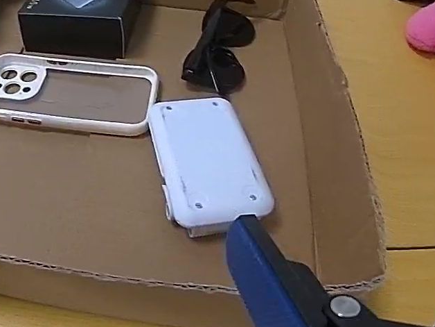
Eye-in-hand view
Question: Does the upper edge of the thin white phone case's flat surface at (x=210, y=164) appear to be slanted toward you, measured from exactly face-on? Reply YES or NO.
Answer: NO

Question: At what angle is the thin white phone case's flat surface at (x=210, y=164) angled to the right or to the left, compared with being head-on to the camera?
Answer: To the right by 10°

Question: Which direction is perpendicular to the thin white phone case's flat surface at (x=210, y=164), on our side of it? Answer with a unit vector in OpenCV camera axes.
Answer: x=0.15, y=-0.64, z=-0.75

